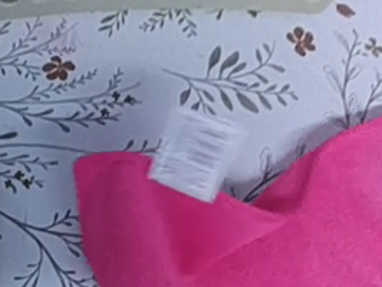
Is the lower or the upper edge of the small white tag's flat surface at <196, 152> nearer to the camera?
the lower edge
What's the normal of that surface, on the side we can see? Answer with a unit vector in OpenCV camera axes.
[0.16, -0.31, -0.94]
